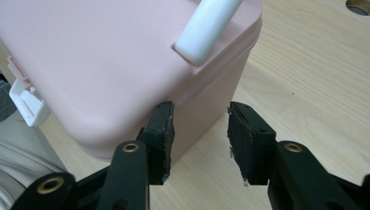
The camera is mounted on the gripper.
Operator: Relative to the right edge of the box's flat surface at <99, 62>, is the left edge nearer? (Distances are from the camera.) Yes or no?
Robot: no
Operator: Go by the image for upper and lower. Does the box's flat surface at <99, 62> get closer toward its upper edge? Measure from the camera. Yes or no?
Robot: no
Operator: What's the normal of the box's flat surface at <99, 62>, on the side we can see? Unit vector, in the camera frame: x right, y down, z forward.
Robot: [-0.08, -0.39, -0.92]
